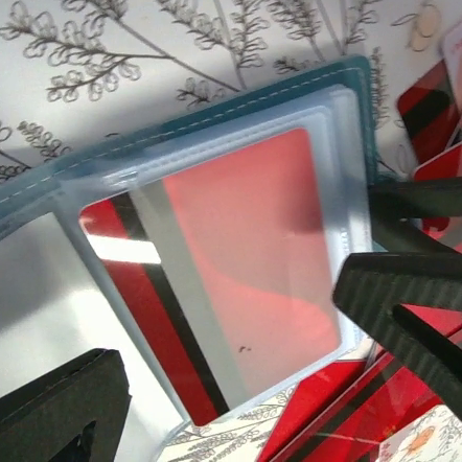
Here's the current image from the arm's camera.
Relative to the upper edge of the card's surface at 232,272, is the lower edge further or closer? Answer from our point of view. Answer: further
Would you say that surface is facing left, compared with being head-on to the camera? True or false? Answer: false
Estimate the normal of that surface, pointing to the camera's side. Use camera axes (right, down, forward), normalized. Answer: (0.30, 0.49, -0.82)
